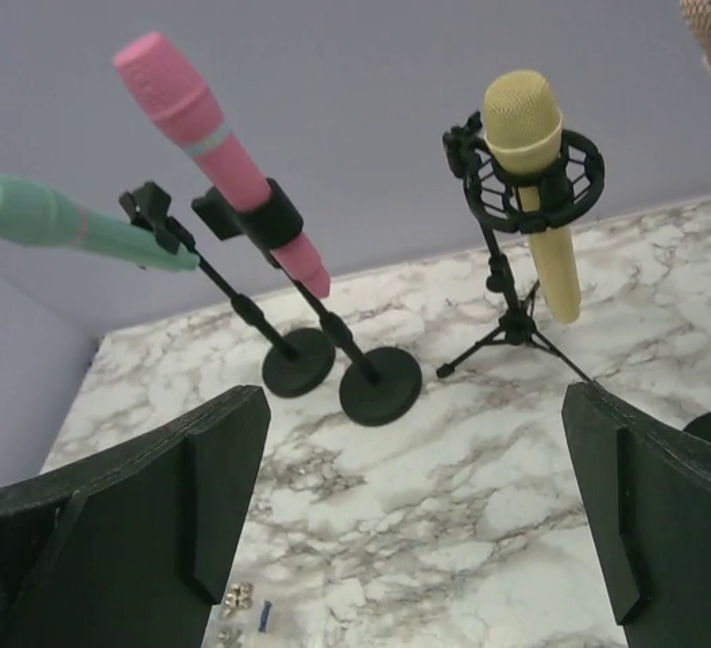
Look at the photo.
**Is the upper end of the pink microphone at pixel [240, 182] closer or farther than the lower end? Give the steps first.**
Ends: upper [130, 44]; lower [329, 293]
Axis, lower to upper (right, down, forward): x=-0.48, y=-0.60, z=-0.64
Result: Closer

